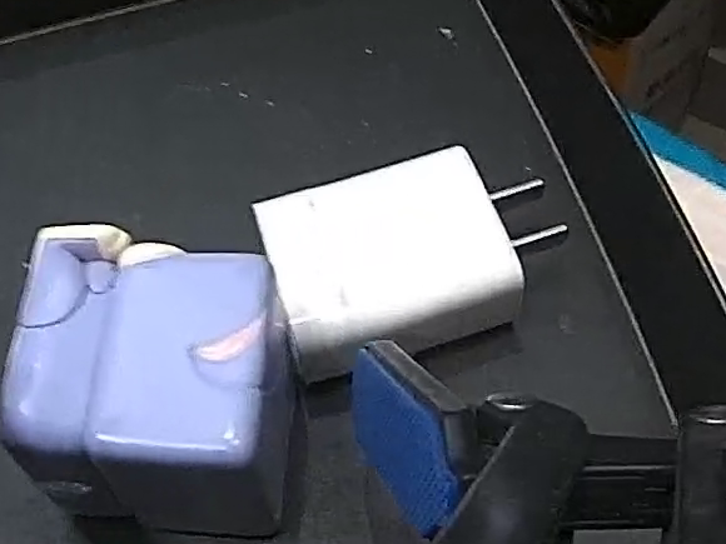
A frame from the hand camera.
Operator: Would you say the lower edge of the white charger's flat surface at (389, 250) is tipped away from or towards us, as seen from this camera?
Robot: towards
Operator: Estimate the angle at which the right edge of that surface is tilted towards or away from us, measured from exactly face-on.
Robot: 0 degrees
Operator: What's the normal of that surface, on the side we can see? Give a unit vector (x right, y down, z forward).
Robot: [-0.02, -0.54, -0.84]
